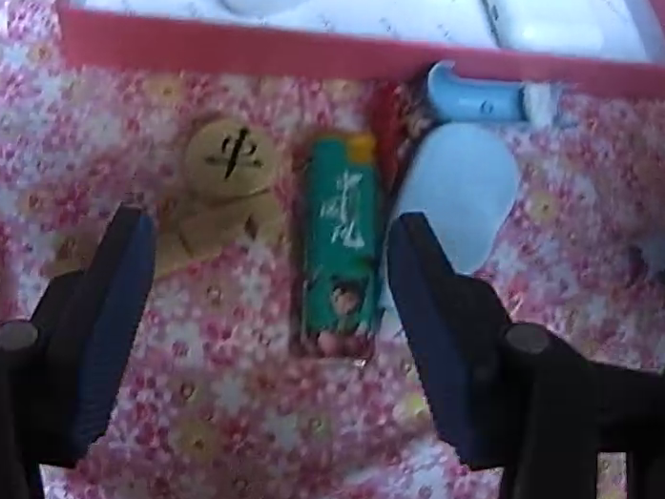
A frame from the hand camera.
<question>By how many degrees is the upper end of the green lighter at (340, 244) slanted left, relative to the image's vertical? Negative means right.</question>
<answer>-2</answer>
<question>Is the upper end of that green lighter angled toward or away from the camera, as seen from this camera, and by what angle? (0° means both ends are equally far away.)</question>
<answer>Away by 19°</answer>
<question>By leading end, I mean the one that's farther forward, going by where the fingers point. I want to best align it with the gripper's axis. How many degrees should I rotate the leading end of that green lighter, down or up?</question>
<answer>Turn it down by 40°</answer>
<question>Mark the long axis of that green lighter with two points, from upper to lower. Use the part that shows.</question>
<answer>(343, 132) and (335, 356)</answer>
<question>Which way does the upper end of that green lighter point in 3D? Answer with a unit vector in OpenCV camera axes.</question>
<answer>(0.03, -0.95, 0.30)</answer>
